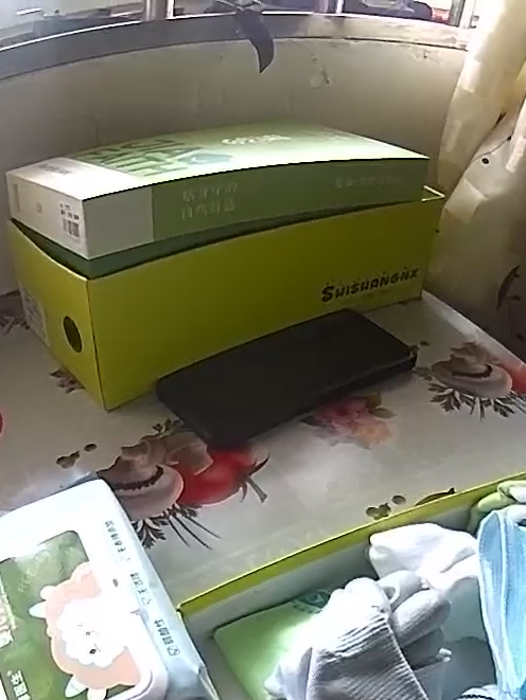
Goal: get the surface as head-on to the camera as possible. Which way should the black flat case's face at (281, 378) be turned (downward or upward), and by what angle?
Turn it 51° down
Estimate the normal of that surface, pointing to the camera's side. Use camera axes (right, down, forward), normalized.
(0.02, -0.81, -0.59)
